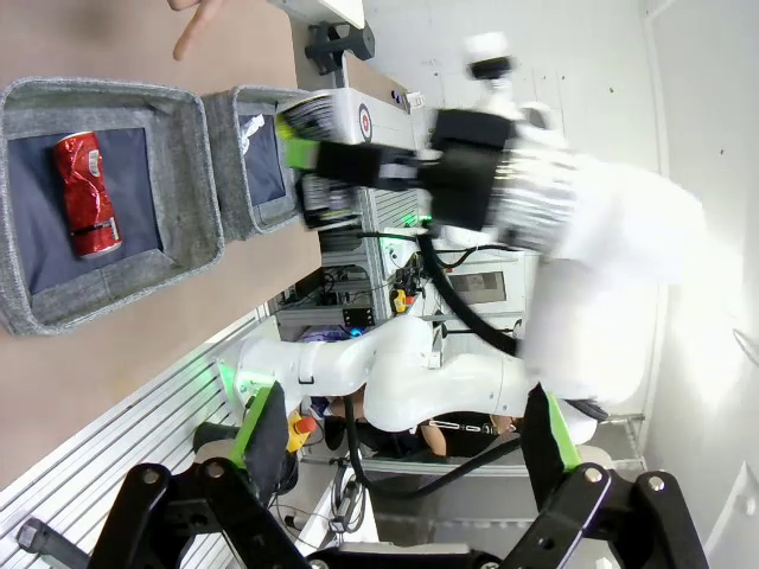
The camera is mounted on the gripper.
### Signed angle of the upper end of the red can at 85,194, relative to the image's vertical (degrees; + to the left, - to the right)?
11

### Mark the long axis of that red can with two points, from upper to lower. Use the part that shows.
75,133 and 99,255

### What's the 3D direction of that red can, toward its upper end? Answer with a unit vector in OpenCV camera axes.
(-0.12, -0.93, -0.34)

